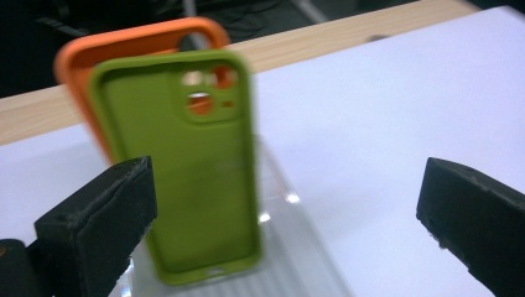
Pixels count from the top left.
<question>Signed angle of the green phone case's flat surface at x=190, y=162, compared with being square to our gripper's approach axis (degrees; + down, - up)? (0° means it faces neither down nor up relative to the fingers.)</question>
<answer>12</answer>
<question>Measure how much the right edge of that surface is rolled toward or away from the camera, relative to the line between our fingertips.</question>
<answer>Away from the camera by 11°</answer>
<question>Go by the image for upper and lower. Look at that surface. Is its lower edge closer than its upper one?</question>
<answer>No</answer>
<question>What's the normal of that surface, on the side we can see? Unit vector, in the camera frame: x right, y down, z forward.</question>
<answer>(0.19, 0.50, -0.84)</answer>
